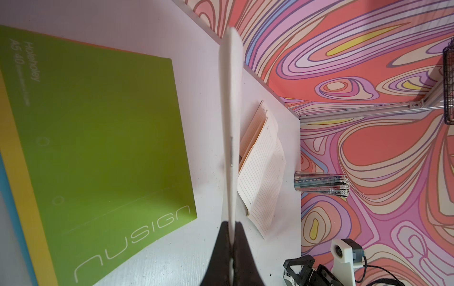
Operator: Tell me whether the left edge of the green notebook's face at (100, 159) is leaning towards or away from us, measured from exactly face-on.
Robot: towards
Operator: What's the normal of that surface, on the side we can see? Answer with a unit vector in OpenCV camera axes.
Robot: (0.76, -0.03, -0.65)
